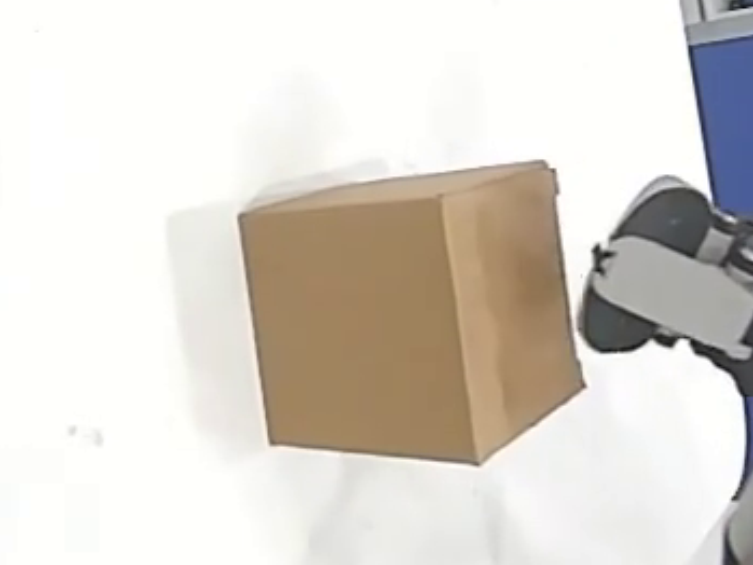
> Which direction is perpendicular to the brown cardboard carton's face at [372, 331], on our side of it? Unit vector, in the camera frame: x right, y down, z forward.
(-0.51, 0.24, -0.83)
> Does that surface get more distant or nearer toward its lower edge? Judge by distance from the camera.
More distant
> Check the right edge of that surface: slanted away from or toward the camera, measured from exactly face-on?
Toward the camera
